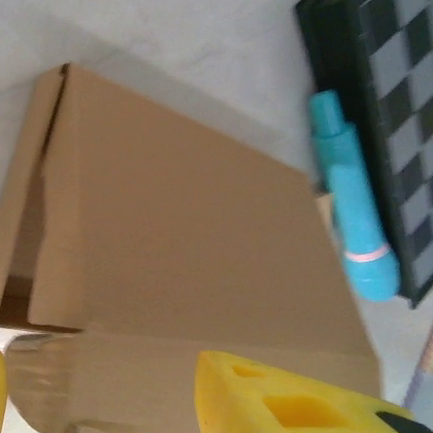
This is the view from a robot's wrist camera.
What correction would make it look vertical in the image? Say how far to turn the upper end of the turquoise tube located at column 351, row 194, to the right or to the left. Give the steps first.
Ends: upper column 321, row 91; lower column 381, row 300
Result: turn it to the right by 16°

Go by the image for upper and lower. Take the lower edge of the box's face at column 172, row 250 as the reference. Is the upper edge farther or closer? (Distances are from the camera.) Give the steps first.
Normal (right, down, forward): [0.71, -0.45, -0.55]
Result: farther

